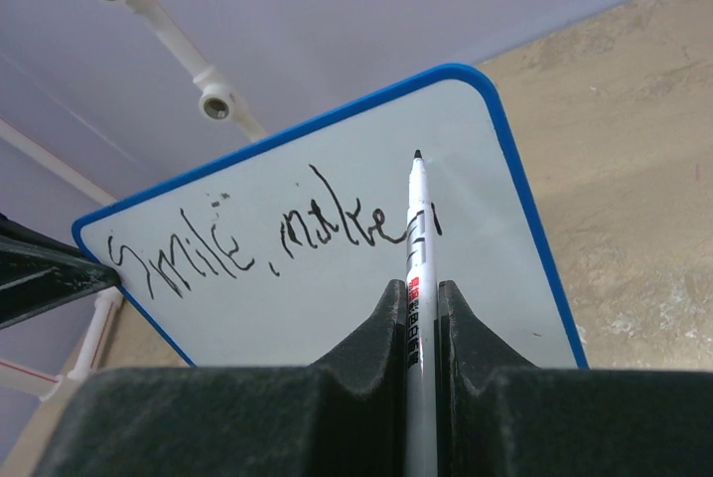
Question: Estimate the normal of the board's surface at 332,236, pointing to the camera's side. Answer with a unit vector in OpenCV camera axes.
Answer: x=-0.35, y=0.52, z=-0.78

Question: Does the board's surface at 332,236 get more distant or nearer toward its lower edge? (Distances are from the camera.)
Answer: more distant

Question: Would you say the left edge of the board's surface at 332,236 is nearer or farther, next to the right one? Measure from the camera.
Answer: farther

